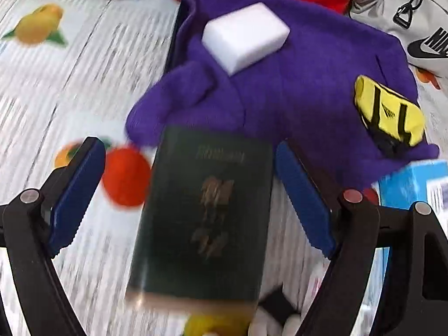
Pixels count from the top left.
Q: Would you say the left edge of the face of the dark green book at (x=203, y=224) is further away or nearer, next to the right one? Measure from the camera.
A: Nearer
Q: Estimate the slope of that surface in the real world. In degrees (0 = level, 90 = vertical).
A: 1 deg
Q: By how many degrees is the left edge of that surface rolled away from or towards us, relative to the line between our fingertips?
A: Towards by 8 deg
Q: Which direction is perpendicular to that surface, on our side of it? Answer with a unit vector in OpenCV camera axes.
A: x=0.27, y=-0.24, z=-0.93
